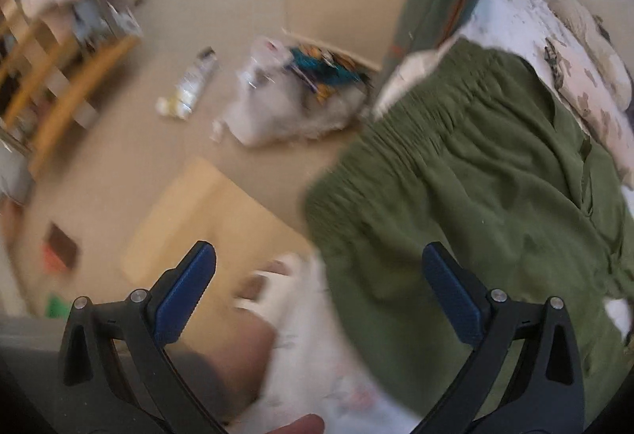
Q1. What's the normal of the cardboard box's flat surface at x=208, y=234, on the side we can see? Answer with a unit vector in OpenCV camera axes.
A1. (0.02, -0.17, -0.98)

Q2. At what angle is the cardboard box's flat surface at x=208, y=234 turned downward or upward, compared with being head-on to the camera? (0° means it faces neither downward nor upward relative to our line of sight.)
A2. 7° up

